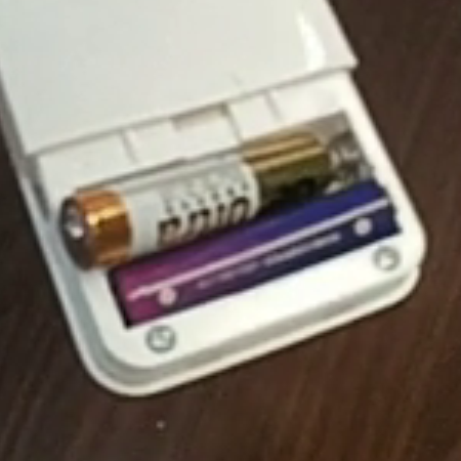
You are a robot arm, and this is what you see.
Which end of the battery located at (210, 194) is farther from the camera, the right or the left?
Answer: right
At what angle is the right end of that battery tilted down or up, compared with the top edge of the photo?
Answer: 19 degrees up
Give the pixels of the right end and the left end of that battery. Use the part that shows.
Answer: (355, 143) and (64, 242)
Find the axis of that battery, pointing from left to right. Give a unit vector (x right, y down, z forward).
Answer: x=0.84, y=-0.31, z=0.45
